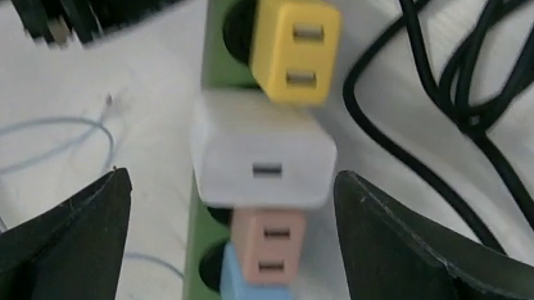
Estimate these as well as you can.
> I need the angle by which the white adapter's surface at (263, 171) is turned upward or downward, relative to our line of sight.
Down by 26°.
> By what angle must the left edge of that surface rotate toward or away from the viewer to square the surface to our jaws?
Turn it away from the viewer by 5°.
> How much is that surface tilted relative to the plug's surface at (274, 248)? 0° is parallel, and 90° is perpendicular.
3°.
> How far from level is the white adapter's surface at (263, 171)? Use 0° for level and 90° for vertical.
43°.
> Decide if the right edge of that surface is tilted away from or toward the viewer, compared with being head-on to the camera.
Away.
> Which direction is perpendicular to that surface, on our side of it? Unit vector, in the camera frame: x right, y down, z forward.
(0.14, 0.40, -0.91)
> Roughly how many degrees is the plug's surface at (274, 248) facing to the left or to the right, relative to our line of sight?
Right by 12°.
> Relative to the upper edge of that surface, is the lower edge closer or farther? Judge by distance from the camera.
Farther.
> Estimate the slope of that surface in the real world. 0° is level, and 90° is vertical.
45°.
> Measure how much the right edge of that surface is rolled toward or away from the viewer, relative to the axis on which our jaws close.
Away by 6°.
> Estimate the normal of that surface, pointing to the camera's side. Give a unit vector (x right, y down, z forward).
(0.16, 0.44, -0.88)
